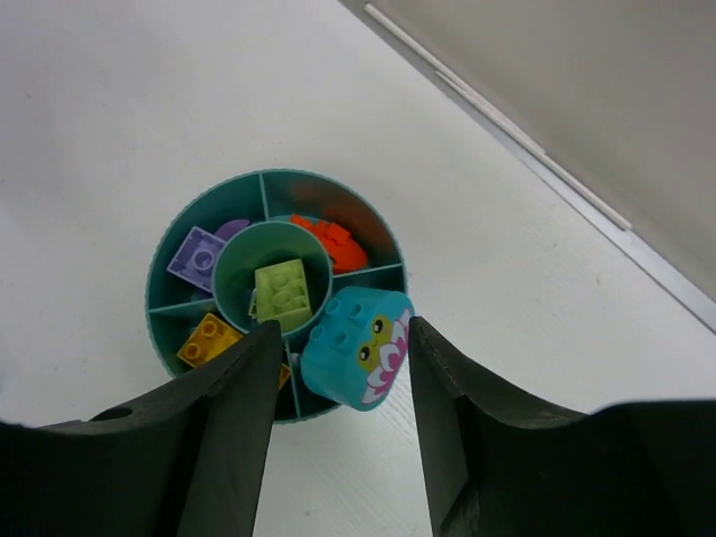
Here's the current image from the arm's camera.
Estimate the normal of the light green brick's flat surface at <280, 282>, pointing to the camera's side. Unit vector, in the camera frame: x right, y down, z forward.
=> x=-0.20, y=-0.44, z=-0.88
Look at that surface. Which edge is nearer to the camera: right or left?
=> The right edge.
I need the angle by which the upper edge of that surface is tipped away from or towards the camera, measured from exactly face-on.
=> 26° away from the camera.
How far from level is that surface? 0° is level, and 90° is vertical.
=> 18°.
